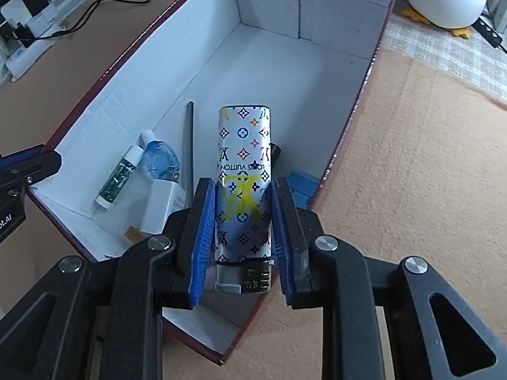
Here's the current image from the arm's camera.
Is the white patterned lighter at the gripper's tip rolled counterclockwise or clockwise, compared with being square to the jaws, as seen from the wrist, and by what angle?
1 degree clockwise
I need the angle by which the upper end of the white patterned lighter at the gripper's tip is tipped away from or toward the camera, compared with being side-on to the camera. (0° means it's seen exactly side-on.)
5 degrees away
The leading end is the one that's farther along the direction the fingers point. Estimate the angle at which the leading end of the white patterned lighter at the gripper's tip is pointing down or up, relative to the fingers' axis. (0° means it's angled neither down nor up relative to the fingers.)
54 degrees up
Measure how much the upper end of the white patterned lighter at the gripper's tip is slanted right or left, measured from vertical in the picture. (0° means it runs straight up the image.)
1 degree right
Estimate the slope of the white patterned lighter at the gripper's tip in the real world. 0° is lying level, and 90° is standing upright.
13 degrees
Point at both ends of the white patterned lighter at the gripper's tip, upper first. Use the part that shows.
(x=247, y=105) and (x=243, y=293)
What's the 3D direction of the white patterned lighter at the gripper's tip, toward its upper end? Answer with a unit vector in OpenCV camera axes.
x=0.01, y=-0.99, z=0.11
